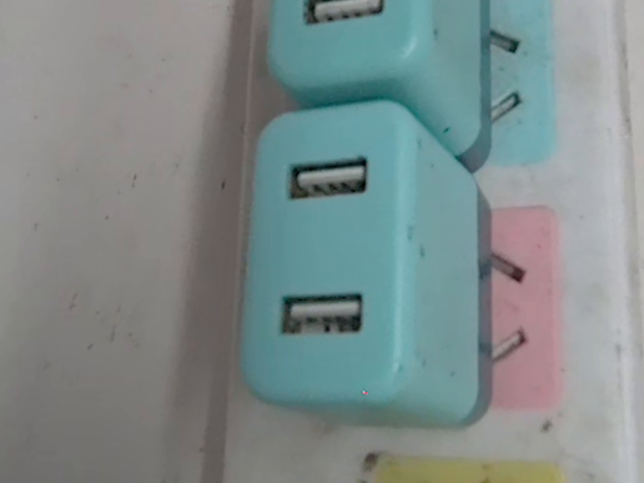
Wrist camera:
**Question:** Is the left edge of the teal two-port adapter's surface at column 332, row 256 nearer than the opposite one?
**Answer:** no

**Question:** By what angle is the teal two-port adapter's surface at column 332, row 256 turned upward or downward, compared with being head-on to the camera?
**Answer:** 13 deg up

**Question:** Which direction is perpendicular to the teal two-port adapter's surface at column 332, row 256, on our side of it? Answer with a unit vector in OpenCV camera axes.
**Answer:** x=-0.40, y=-0.22, z=-0.89

